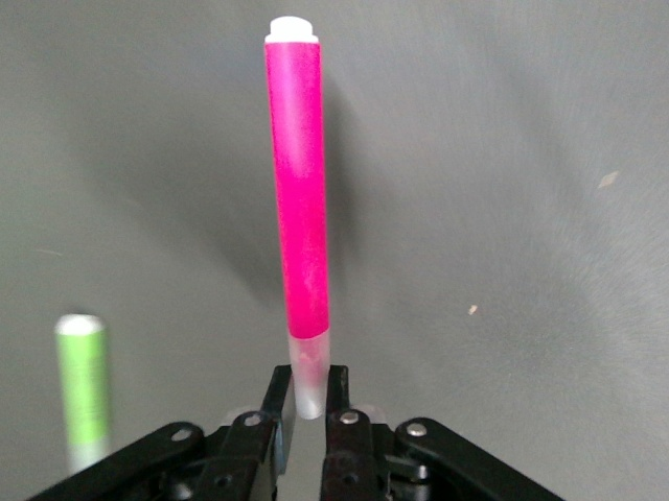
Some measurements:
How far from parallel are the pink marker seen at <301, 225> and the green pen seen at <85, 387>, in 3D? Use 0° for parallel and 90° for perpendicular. 16°.
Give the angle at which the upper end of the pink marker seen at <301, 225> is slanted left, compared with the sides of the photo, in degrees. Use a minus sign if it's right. 4
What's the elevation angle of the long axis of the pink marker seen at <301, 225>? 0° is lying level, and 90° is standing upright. 1°.
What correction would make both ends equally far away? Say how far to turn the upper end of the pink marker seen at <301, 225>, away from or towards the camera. Turn it away from the camera by 24°.
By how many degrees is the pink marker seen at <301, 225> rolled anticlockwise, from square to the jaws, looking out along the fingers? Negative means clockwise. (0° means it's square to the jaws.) 1
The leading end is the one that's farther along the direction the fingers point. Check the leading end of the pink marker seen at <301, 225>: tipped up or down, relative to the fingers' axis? Down.
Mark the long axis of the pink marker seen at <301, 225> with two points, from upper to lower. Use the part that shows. <288, 17> and <314, 418>
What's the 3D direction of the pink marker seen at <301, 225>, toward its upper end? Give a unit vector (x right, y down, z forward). [-0.03, -0.92, -0.39]
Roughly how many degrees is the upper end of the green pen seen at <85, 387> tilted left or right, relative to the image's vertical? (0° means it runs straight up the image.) Left by 3°.
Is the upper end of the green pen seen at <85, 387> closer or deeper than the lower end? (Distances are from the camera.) Closer.
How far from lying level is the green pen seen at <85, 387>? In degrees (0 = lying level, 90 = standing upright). 1°.
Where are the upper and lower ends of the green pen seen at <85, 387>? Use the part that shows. <80, 313> and <89, 468>
